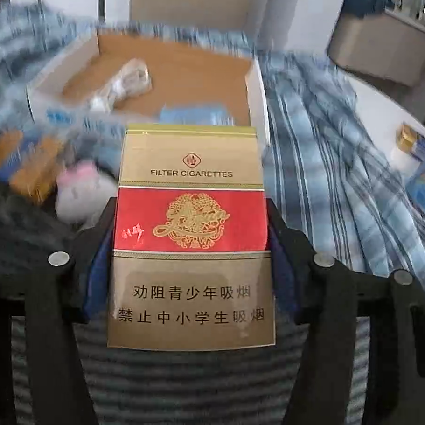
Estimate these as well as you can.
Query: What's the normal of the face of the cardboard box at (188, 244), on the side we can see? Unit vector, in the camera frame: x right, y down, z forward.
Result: [0.13, -0.28, -0.95]
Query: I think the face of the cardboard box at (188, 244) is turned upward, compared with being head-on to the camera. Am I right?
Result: Yes
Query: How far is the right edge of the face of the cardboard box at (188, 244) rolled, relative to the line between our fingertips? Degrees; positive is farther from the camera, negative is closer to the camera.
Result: 3
